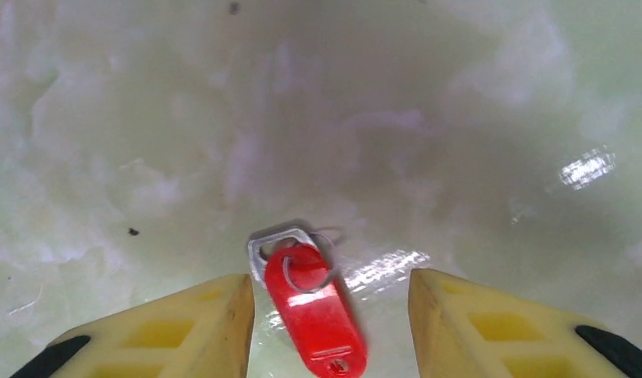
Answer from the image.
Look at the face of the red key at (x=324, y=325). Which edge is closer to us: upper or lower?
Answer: Upper.
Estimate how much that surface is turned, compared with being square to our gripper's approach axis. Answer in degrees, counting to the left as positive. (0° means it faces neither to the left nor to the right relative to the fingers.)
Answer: 10
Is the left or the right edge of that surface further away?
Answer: Left.
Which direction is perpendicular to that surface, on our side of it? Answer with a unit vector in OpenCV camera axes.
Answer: (-0.18, 0.35, -0.92)
